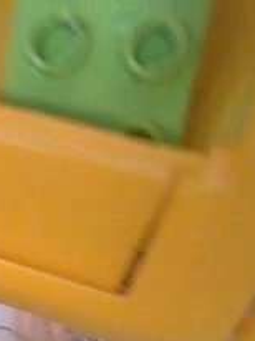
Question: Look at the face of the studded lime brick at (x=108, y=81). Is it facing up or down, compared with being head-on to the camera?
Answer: up

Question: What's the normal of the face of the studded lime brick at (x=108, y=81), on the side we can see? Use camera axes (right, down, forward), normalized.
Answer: [0.14, -0.10, -0.99]

